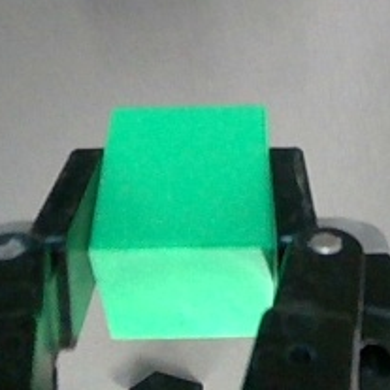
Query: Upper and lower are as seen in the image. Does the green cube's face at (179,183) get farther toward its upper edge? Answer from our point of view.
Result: Yes.
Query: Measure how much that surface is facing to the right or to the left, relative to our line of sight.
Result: 4 deg left.
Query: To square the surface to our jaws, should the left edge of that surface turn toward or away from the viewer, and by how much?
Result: Turn it 1 deg away from the viewer.
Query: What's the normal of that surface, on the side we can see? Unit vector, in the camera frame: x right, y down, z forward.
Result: (-0.04, -0.62, -0.78)
